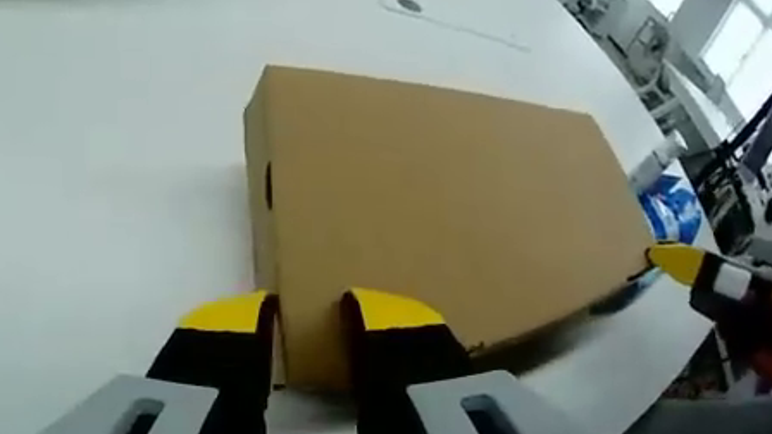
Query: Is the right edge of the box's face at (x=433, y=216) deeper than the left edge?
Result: yep
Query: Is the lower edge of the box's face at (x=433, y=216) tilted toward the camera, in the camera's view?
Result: yep
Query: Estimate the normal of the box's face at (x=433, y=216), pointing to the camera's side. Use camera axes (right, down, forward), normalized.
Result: [0.40, -0.39, -0.83]
